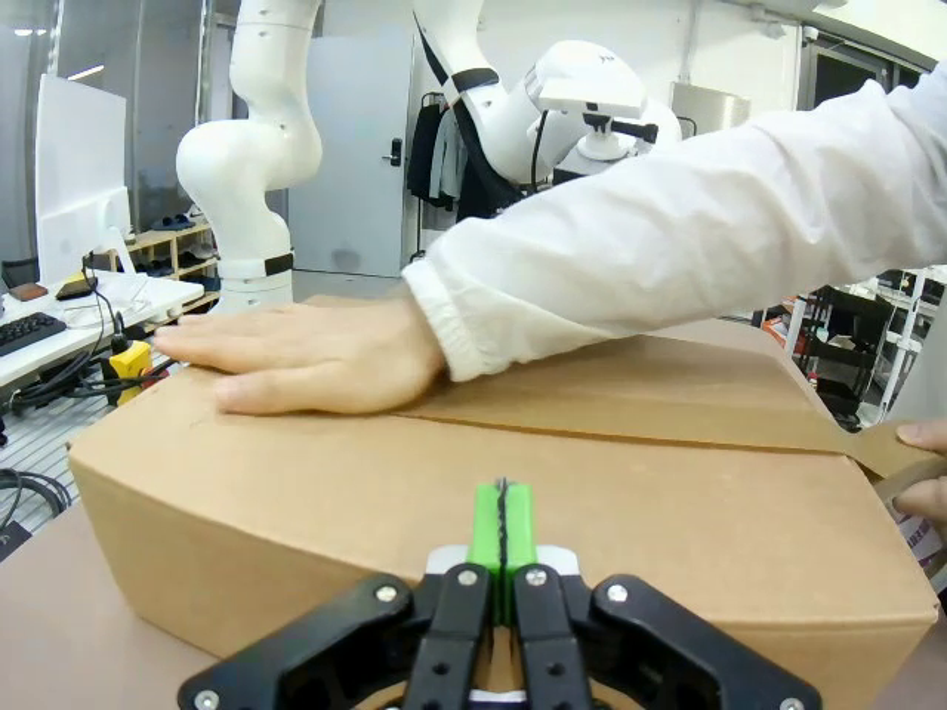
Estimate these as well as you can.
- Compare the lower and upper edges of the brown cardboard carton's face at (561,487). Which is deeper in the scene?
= upper
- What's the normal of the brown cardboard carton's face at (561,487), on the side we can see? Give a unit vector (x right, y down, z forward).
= x=0.06, y=-0.92, z=-0.38
